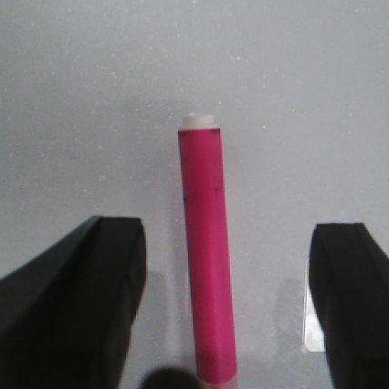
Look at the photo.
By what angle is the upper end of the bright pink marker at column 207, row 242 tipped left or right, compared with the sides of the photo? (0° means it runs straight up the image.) 3 deg left
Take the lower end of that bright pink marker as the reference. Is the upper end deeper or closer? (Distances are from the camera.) Closer
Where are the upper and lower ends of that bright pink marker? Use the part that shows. column 199, row 114 and column 215, row 388
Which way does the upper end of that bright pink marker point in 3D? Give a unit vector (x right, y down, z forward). (-0.07, -0.98, -0.16)
